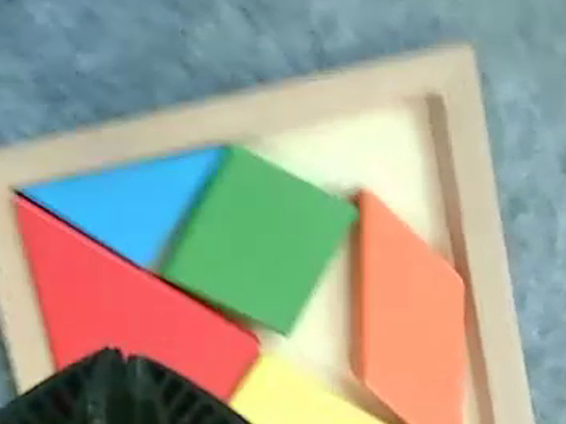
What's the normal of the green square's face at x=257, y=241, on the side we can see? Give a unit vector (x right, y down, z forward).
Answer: [0.22, 0.06, -0.97]
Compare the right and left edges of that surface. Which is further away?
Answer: right
